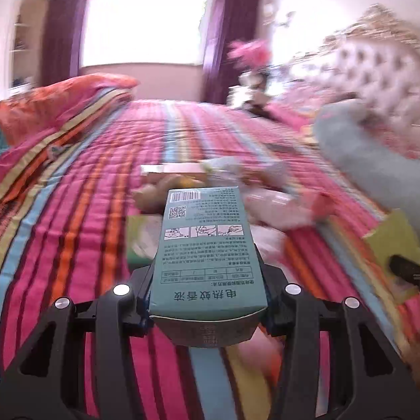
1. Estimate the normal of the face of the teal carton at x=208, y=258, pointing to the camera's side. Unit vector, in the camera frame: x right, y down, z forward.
x=-0.05, y=-0.78, z=-0.63
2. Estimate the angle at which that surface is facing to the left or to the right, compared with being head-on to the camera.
left by 4 deg
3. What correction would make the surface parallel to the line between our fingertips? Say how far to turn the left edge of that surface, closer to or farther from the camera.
turn it closer to the camera by 4 deg
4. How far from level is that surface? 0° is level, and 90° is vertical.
11 deg
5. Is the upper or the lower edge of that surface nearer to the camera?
lower
